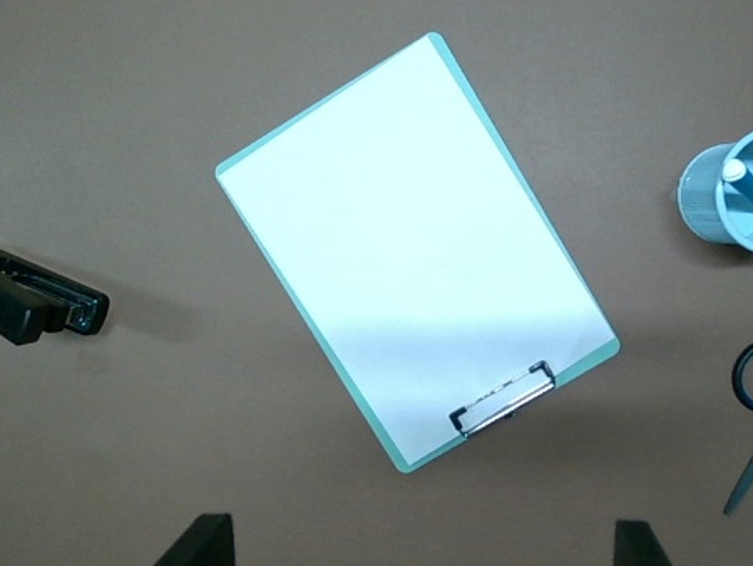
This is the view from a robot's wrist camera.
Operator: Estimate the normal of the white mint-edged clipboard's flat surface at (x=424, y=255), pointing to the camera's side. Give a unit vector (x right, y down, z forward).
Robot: x=-0.18, y=0.07, z=-0.98
